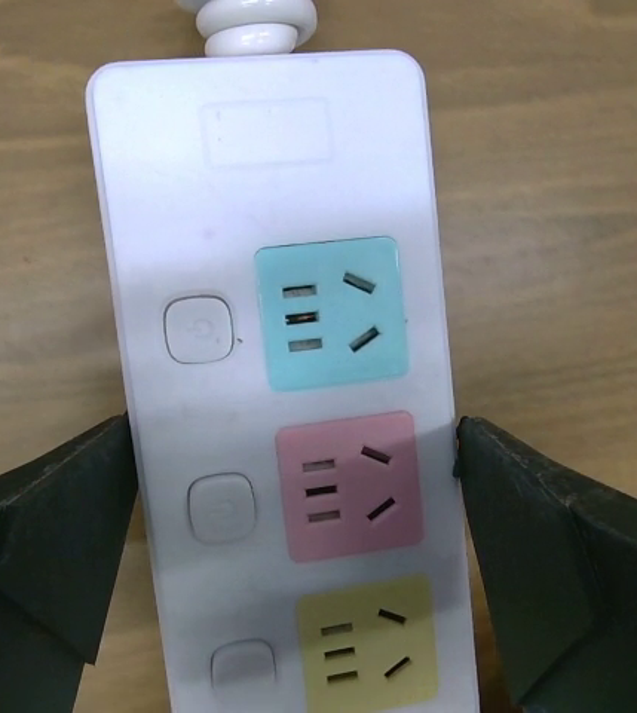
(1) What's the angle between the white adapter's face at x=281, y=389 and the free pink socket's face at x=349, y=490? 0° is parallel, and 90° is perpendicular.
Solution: 0 deg.
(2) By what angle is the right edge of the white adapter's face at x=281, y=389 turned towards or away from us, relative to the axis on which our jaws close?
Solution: 9 deg away from us.
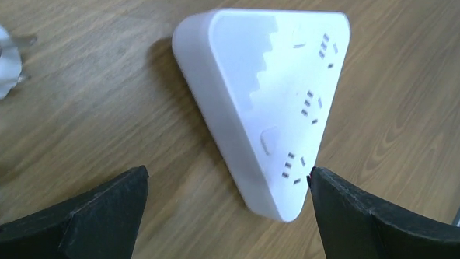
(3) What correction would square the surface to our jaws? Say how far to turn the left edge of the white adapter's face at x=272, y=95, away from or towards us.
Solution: Turn it 44 deg away from us.
